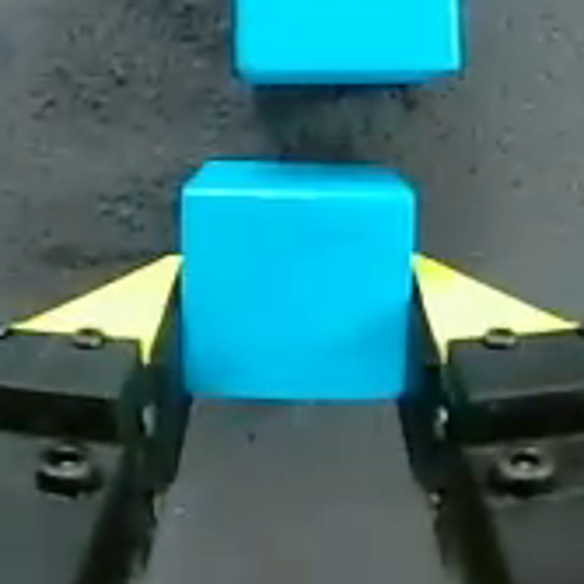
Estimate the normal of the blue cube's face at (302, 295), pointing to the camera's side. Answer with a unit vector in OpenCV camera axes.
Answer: [0.02, 0.31, -0.95]
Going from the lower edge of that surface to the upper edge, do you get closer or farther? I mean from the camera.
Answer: closer
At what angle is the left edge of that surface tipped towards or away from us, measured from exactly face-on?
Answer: towards us by 2 degrees
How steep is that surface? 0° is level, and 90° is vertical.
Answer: 6 degrees
